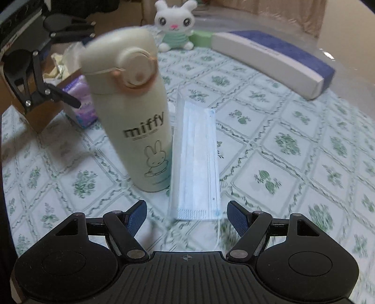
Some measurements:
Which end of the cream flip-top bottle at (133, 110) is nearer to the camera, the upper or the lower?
upper
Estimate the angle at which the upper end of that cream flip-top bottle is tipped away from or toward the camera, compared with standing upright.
away by 4 degrees
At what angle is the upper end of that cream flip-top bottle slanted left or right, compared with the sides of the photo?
left by 15 degrees
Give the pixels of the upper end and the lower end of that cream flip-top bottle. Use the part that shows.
(115, 30) and (157, 191)
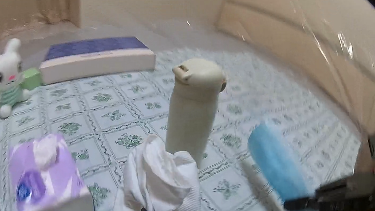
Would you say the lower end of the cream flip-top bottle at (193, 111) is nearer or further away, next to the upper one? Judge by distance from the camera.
further away
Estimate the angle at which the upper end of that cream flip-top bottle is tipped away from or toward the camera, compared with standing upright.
away by 3 degrees
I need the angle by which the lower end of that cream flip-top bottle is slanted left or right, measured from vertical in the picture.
left by 11 degrees
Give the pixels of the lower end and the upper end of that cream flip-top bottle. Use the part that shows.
(182, 164) and (202, 58)
